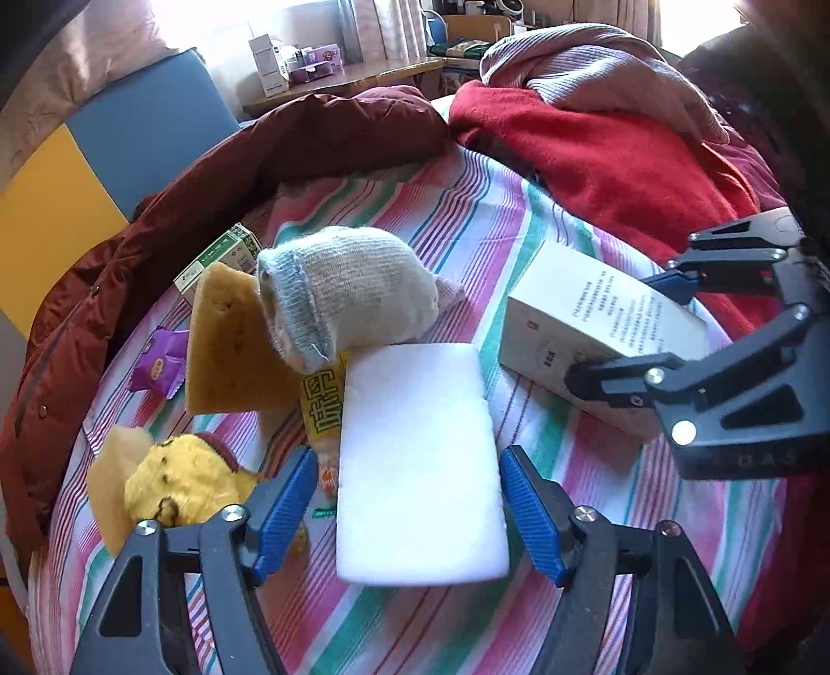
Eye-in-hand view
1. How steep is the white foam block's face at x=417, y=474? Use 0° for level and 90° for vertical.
5°
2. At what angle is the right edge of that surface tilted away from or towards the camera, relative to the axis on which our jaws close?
4° towards the camera
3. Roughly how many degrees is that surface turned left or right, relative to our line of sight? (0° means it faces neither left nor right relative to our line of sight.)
2° left
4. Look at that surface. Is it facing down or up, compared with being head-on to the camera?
Up
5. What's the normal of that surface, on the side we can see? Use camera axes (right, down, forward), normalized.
[-0.04, -0.62, -0.78]
